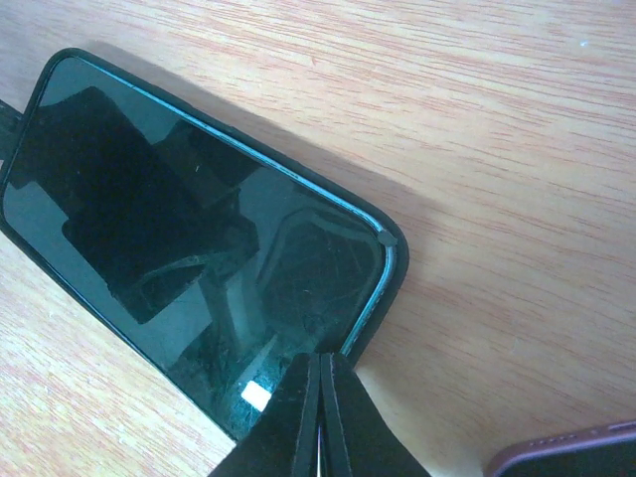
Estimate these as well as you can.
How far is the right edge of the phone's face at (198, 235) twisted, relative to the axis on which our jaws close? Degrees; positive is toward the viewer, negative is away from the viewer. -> 20
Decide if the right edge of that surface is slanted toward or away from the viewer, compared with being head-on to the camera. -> toward the viewer
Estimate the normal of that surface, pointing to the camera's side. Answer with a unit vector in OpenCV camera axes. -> x=-0.35, y=-0.01, z=-0.94
